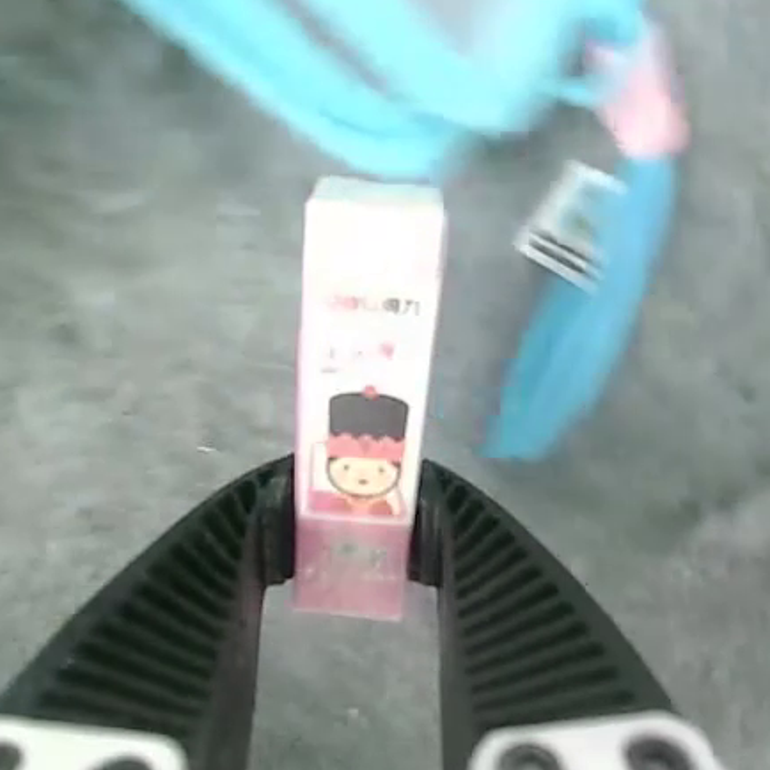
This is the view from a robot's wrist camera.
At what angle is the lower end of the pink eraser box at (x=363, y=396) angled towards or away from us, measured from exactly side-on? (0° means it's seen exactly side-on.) 26 deg away
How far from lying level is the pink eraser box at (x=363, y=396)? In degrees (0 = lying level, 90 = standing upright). 18 deg
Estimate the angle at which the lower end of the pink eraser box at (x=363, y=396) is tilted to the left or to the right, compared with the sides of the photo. 6 deg left
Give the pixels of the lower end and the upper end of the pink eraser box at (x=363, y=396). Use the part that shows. (x=340, y=616) and (x=385, y=182)
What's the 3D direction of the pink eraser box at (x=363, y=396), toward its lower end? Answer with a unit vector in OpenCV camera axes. [-0.10, 0.91, 0.40]
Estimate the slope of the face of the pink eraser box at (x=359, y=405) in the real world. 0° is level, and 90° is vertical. 19 deg
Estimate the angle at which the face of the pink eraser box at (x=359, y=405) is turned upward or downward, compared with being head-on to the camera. 25 deg down
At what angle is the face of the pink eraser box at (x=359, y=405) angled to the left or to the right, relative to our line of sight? 3 deg left
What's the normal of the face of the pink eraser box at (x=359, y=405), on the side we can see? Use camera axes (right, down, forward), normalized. [-0.01, 0.39, -0.92]
